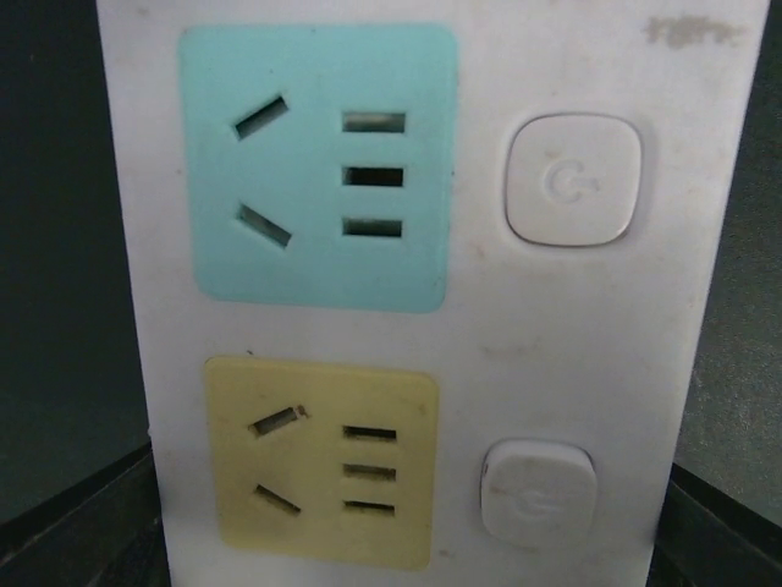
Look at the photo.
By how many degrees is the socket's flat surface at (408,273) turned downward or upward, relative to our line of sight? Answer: Downward by 11°.
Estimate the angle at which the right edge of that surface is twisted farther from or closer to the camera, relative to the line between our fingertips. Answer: Closer to the camera by 6°.
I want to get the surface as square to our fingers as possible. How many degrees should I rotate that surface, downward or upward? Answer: Turn it downward by 11°.
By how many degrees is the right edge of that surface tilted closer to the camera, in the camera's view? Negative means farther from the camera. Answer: 6
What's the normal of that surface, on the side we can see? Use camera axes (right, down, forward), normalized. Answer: (-0.13, 0.24, -0.96)
